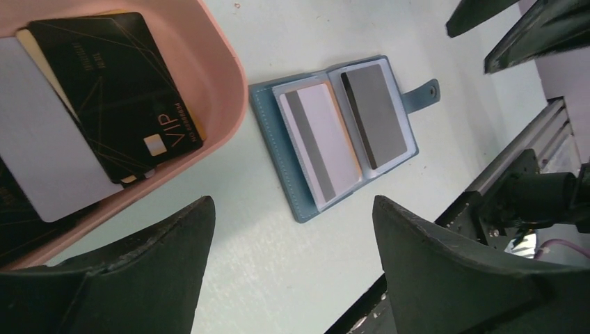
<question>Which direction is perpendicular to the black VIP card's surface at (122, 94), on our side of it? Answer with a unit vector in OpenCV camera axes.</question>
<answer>(0.56, -0.13, -0.82)</answer>
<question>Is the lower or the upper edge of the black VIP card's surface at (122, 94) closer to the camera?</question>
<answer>the lower edge</answer>
